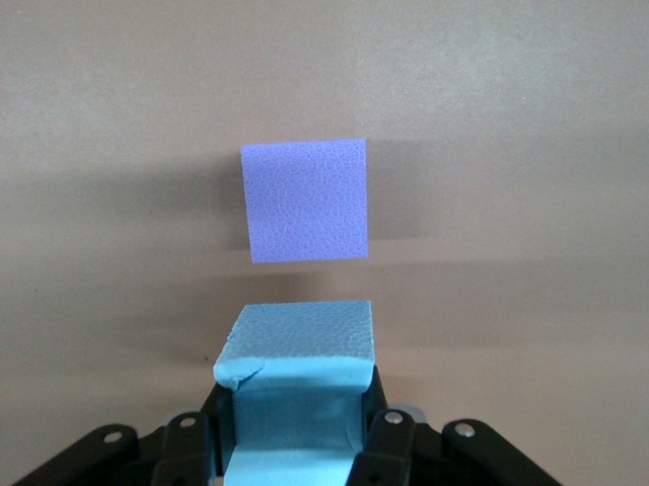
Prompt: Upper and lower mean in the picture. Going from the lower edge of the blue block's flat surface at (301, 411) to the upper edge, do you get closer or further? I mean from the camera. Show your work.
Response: Normal (right, down, forward): (-0.07, 0.16, -0.98)
Result: closer

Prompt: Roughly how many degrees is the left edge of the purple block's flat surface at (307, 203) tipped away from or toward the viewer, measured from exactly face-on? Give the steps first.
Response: Normal (right, down, forward): (-0.02, 0.20, -0.98)
Result: 4 degrees away

